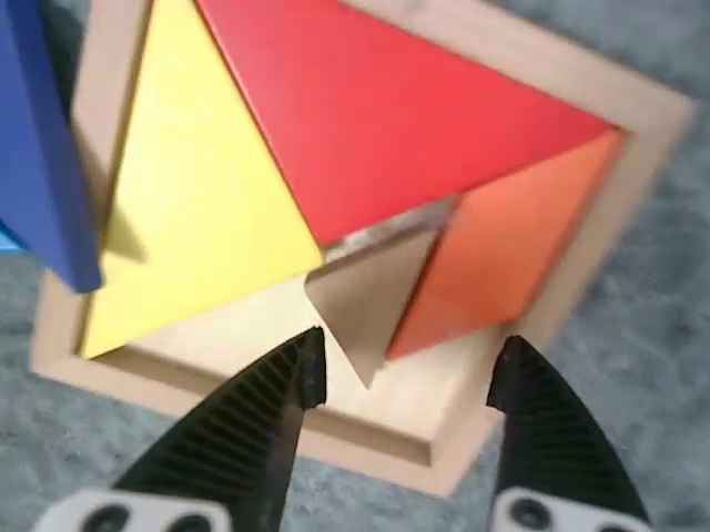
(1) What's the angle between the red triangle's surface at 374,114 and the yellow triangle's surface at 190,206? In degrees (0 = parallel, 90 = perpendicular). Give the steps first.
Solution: Normal (right, down, forward): [-0.03, 0.46, -0.89]
Other normal: [-0.04, 0.43, -0.90]
Result: 2°
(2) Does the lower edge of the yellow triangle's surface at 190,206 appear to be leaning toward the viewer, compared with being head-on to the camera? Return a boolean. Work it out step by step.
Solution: Normal (right, down, forward): [-0.04, 0.43, -0.90]
Result: false
